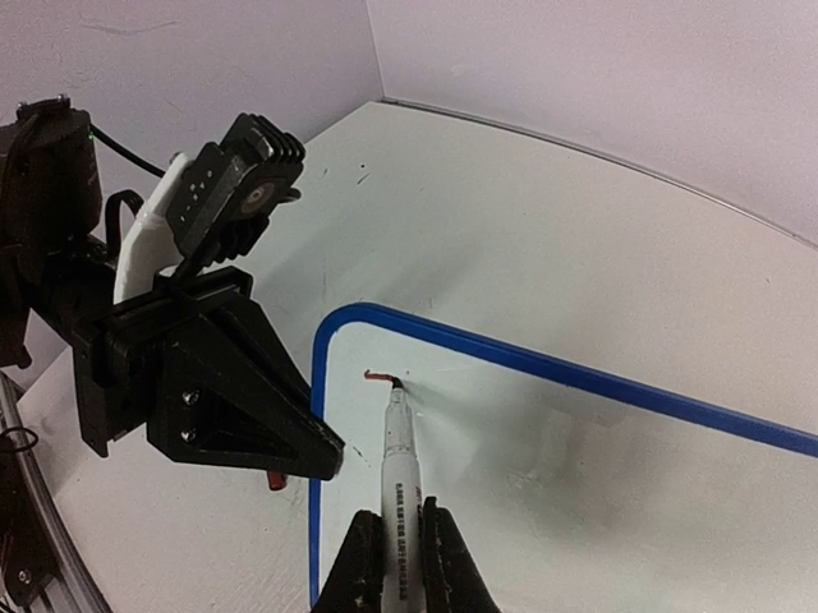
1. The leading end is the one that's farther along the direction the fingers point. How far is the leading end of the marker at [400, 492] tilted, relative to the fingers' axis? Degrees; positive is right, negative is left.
-1
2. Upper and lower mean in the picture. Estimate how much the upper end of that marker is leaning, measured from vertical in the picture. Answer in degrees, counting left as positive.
2
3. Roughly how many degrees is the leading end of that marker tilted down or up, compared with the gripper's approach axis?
4° down.
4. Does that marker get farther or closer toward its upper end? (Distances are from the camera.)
Farther.
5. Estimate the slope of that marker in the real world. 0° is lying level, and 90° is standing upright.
28°.
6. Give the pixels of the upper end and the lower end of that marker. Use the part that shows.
[396, 371] and [405, 612]
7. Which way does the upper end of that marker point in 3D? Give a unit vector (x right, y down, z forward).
[-0.04, -0.38, 0.93]
